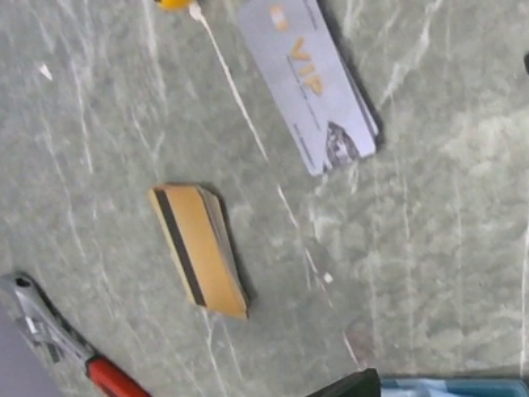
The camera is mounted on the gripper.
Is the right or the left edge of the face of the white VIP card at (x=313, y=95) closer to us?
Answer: Right
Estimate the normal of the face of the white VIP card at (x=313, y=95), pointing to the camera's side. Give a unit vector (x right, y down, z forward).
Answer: [-0.76, 0.29, -0.58]
